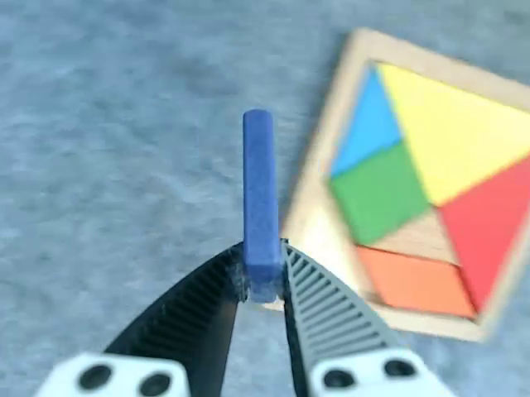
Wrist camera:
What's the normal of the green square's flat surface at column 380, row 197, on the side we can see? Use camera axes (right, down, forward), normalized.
x=0.15, y=0.24, z=-0.96
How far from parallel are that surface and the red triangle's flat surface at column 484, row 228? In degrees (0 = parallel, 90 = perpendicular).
2 degrees.
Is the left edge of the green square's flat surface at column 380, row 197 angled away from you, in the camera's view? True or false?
False.
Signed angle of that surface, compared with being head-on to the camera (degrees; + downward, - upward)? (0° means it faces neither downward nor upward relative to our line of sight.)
16
